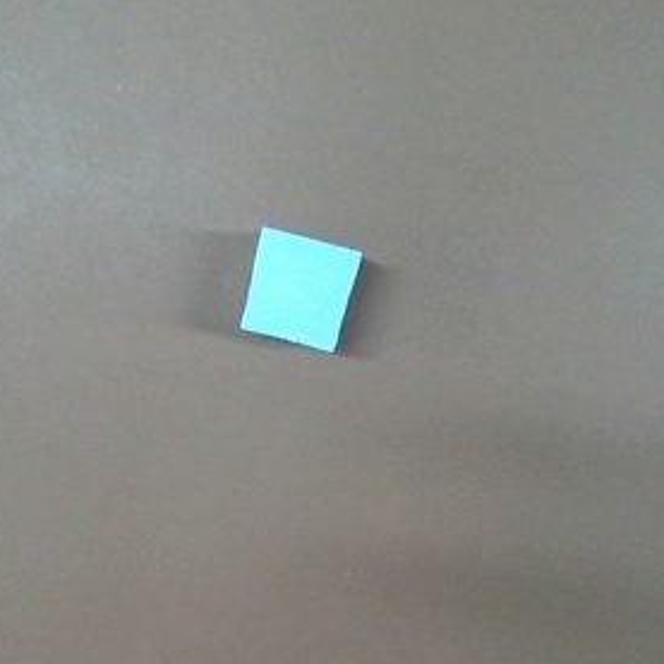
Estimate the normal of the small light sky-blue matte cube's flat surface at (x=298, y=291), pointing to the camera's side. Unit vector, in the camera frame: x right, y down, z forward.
[0.06, 0.12, -0.99]

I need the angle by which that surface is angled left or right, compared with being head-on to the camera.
2 deg right

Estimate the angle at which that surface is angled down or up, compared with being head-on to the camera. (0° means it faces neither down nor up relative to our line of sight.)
5 deg down

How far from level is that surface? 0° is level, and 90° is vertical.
5 deg

